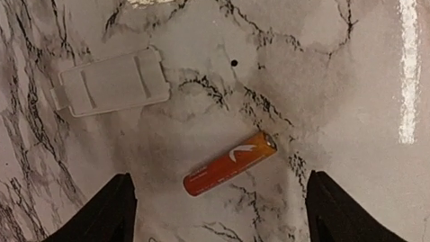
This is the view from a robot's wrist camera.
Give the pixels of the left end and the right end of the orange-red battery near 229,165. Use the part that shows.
185,189 and 272,139
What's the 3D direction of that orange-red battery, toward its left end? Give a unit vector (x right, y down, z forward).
x=-0.76, y=0.51, z=0.40
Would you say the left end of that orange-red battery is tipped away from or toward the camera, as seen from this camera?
Away.
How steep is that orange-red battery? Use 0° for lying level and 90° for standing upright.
1 degree.
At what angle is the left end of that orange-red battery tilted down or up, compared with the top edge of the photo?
Down by 30 degrees.
